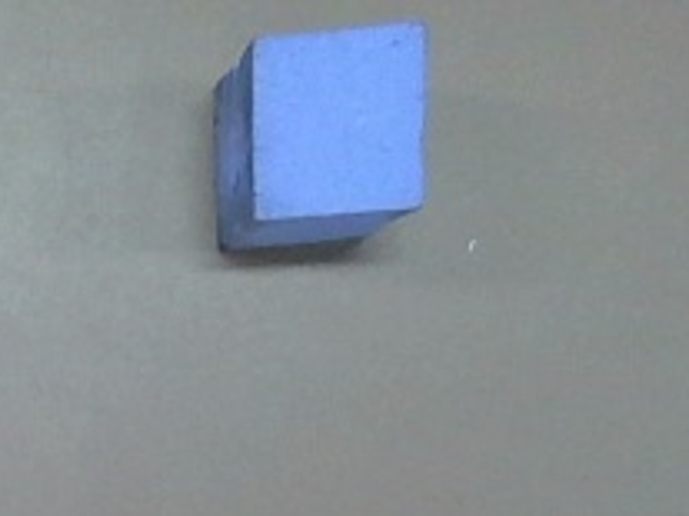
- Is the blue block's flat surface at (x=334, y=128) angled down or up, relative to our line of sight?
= Up.
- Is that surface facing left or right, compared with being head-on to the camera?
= Right.
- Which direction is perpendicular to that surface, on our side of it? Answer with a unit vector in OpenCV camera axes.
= x=0.23, y=-0.14, z=-0.96
